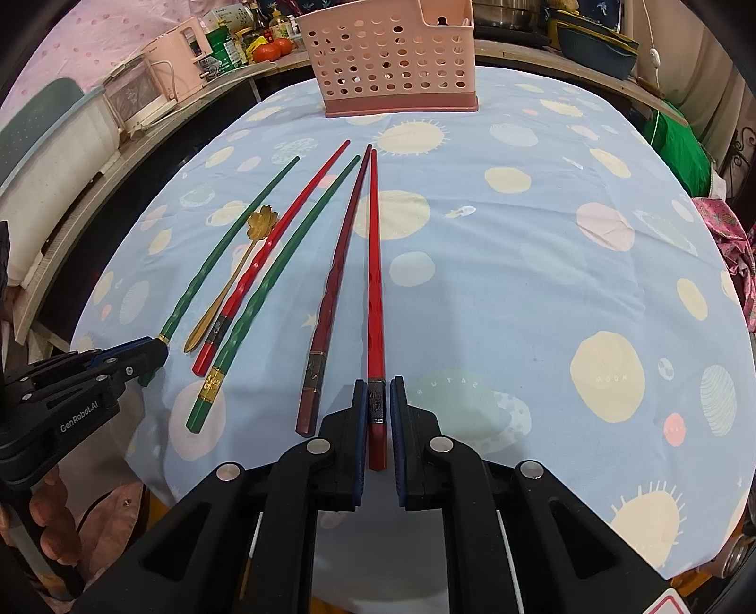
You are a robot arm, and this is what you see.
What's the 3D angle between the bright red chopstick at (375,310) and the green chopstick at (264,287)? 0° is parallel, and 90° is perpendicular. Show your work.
Ends: upper (373,149); lower (377,471)
Axis, lower to upper (right, down, forward): [-0.02, -0.83, 0.56]
Other ends: upper (359,155); lower (191,432)
Other axis, lower to upper: [0.35, -0.82, 0.44]
Result: 22°.

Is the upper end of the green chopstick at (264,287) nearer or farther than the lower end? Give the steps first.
Ends: upper (359,155); lower (191,432)
Axis, lower to upper (right, down, forward): [0.35, -0.82, 0.44]
Result: Farther.

